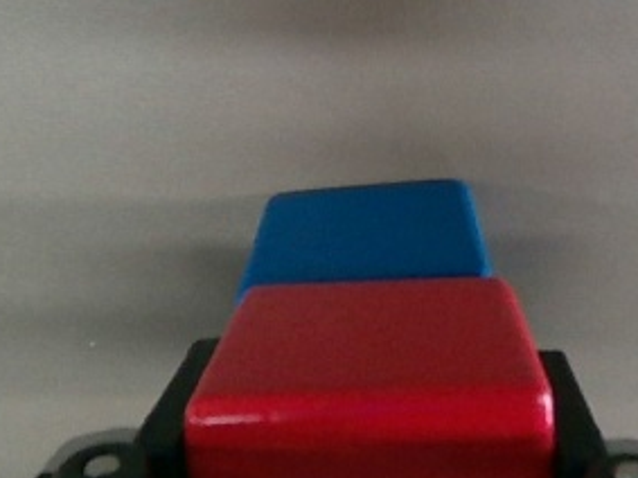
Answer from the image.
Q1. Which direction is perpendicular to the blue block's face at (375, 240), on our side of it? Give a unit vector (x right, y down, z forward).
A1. [-0.06, -0.90, -0.44]

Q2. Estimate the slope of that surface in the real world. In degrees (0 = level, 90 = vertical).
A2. 89 degrees.

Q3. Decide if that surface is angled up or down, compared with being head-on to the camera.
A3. Up.

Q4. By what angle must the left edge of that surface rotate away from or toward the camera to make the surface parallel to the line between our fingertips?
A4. 0 degrees.

